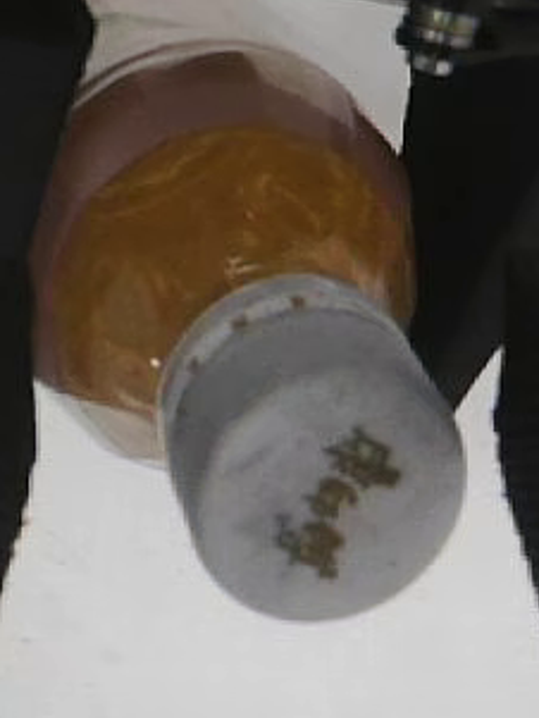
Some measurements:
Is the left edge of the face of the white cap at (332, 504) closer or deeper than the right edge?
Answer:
closer
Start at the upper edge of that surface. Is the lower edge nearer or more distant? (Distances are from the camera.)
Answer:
more distant
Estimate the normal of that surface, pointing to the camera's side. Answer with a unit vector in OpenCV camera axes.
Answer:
x=0.23, y=0.41, z=-0.88
